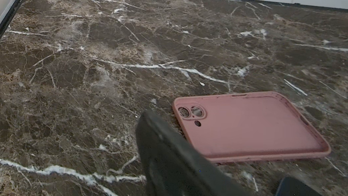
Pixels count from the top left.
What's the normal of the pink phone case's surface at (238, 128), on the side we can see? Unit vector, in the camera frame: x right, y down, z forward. [0.27, -0.52, -0.81]
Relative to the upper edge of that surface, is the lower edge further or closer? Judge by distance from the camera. Closer.
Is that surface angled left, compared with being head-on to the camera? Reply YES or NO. NO
